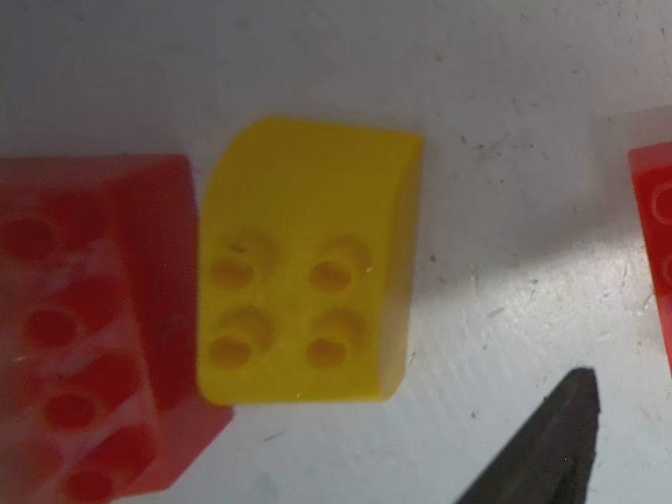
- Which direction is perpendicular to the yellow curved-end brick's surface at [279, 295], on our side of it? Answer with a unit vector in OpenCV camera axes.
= (-0.34, 0.29, -0.89)
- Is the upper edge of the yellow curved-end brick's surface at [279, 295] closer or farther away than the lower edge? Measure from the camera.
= Closer
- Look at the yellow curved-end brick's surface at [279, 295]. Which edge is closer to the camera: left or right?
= The right edge
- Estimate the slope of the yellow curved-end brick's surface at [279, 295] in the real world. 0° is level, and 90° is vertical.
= 8 degrees
